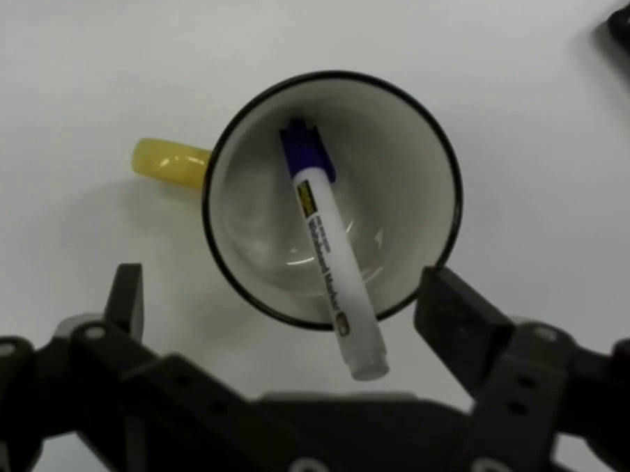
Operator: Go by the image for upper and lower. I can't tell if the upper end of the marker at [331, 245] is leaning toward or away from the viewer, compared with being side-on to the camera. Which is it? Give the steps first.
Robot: Ends: upper [295, 119]; lower [370, 380]
Axis, lower to upper (right, down, forward): (-0.20, -0.78, 0.60)
Result: Away
